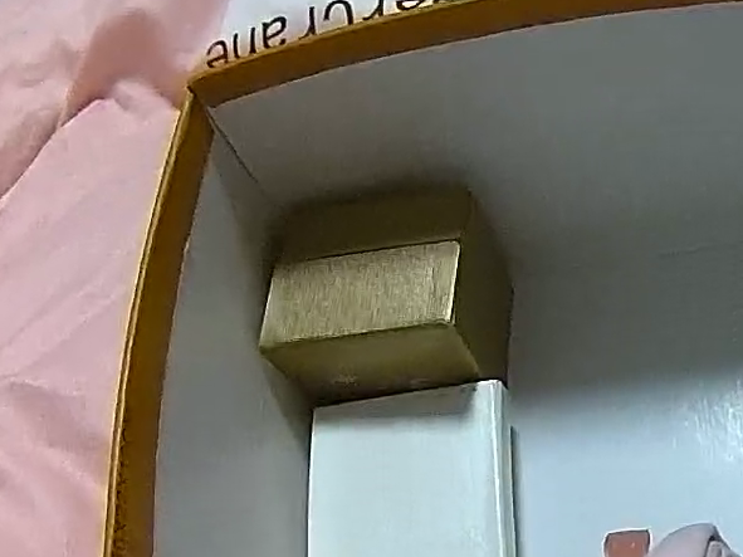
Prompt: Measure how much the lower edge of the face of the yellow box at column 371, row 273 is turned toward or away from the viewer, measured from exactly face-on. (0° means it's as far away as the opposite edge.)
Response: Toward the viewer by 33 degrees

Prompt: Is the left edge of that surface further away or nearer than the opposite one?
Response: Further away

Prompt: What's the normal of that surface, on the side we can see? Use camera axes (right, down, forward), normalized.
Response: (-0.35, -0.50, -0.79)

